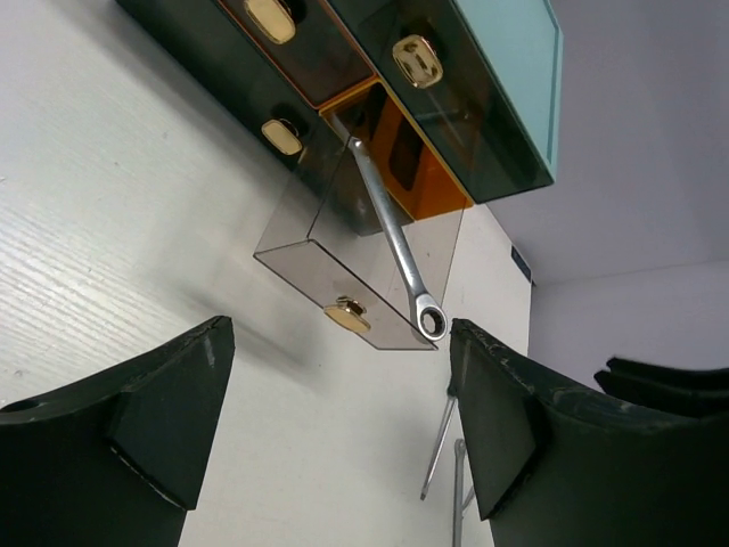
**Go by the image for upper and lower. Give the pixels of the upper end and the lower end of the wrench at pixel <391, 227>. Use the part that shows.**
<343, 110> and <437, 341>

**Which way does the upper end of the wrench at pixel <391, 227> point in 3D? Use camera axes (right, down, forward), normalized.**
(-0.36, -0.92, 0.15)

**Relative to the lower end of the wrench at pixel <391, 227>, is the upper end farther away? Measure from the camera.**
Yes

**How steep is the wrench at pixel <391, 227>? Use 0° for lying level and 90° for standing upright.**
13°

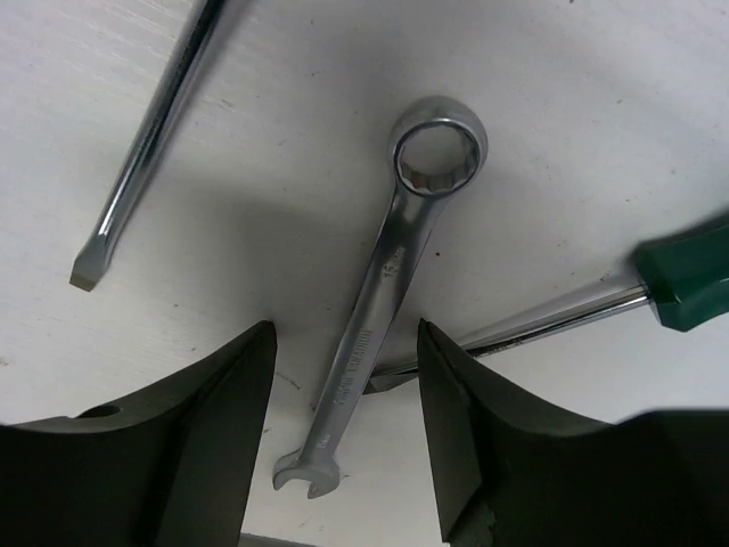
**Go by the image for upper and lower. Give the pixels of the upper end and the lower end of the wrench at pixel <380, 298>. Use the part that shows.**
<458, 101> and <299, 499>

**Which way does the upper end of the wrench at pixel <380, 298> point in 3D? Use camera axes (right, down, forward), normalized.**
(0.27, -0.75, -0.60)

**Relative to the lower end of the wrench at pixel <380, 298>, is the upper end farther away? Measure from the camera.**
No

